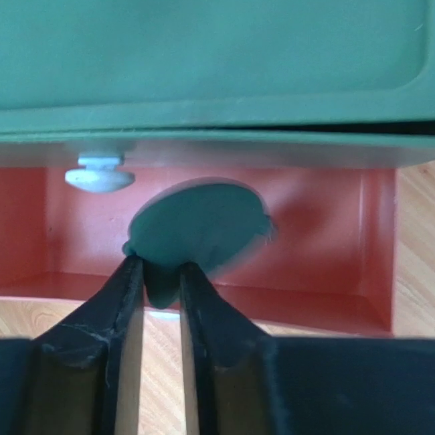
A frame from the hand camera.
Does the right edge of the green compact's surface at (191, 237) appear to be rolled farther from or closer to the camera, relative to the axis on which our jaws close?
Farther from the camera.

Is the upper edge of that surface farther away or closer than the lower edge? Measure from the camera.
Closer.

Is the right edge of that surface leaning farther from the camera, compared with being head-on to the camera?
Yes.

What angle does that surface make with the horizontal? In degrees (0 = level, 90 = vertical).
30 deg.

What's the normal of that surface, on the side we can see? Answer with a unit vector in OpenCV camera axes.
(0.29, 0.18, -0.94)

